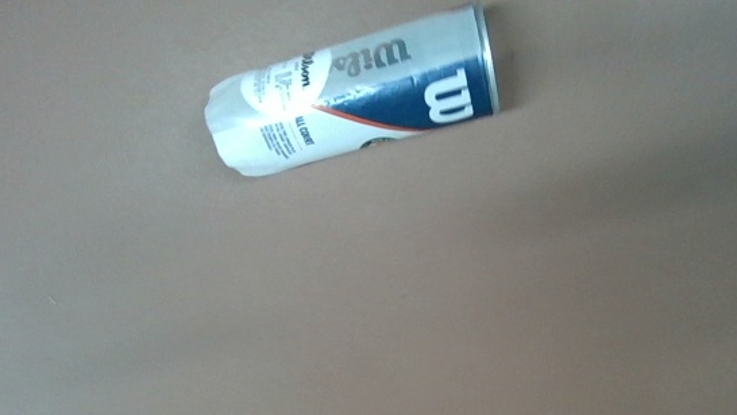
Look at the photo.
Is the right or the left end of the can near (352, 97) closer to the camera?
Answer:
Right.
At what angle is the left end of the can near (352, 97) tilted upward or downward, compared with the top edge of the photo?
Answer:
Down by 16 degrees.
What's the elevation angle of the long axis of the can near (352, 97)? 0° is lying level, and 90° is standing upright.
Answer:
2 degrees.
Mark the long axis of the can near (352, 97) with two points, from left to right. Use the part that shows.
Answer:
(213, 138) and (492, 57)
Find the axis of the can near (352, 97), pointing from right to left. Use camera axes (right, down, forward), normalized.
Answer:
x=-0.94, y=0.23, z=0.27
